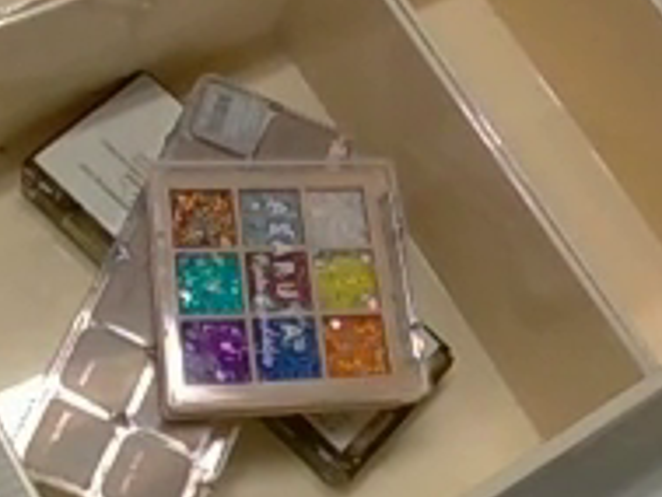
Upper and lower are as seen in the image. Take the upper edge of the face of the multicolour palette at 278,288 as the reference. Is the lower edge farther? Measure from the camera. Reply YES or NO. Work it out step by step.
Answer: Normal (right, down, forward): [0.25, -0.41, -0.88]
Result: NO
